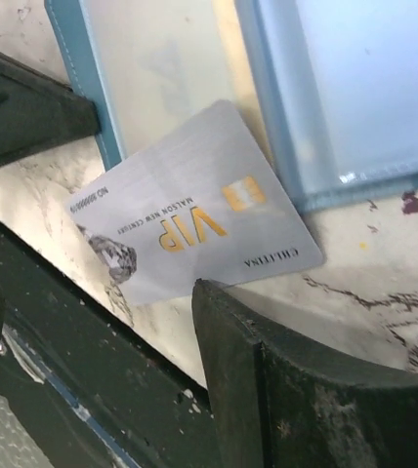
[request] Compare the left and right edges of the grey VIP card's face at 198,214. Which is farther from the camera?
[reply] Left
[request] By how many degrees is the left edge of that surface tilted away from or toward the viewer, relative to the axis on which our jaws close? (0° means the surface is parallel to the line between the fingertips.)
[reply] 43° away
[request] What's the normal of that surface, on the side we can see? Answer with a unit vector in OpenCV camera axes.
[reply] x=-0.53, y=0.33, z=-0.78
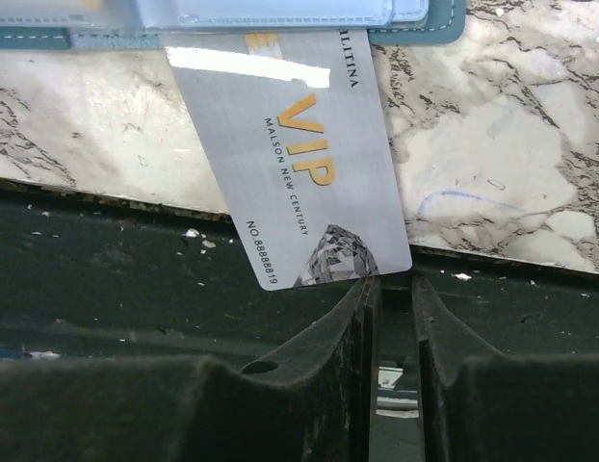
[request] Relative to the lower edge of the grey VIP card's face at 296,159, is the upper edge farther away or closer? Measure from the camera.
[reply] Closer
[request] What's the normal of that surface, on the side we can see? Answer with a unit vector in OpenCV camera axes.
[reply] x=-0.19, y=0.44, z=-0.88
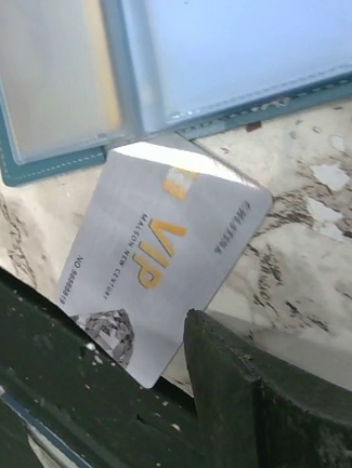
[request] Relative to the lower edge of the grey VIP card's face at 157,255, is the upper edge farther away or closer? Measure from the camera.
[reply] Closer
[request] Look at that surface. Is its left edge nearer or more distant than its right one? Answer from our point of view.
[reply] More distant
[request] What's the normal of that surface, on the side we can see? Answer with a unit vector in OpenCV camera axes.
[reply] x=-0.53, y=0.19, z=-0.82
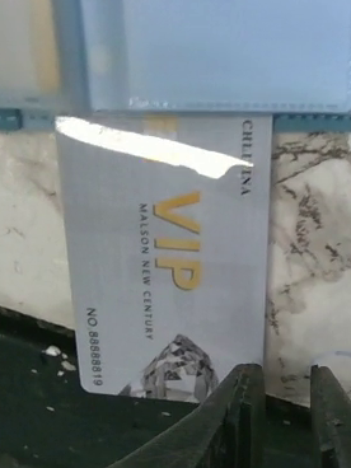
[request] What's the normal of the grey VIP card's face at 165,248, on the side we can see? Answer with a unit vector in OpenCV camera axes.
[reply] x=-0.25, y=0.22, z=-0.94
